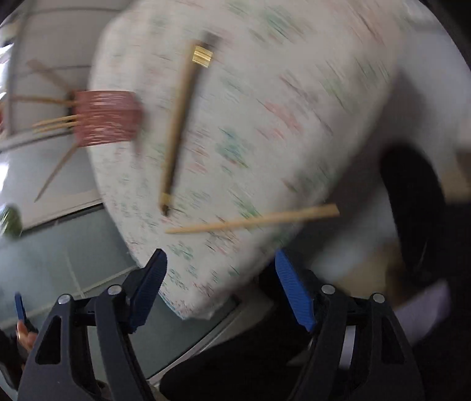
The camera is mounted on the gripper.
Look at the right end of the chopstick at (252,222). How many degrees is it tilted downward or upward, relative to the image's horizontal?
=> Up by 8°
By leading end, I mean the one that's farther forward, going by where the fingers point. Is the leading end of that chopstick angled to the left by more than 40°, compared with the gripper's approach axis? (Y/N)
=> Y
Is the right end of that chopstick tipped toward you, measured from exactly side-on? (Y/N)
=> Y
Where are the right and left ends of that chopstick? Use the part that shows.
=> (338,208) and (165,232)
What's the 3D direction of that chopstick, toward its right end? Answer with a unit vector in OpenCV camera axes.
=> (0.78, -0.18, -0.60)
